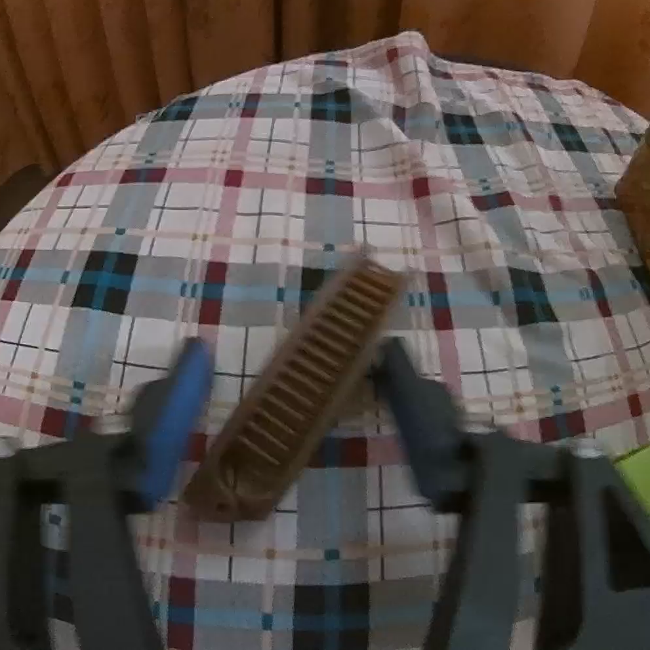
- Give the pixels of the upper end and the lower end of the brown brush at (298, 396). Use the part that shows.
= (380, 263) and (210, 521)
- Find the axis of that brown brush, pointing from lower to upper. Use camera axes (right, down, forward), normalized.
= (0.48, -0.74, 0.46)
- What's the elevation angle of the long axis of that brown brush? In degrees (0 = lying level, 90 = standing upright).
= 4°
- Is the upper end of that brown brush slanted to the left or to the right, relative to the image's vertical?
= to the right
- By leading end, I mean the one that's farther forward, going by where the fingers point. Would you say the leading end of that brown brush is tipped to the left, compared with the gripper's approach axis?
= no
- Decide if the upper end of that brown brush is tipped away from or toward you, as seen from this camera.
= away from me
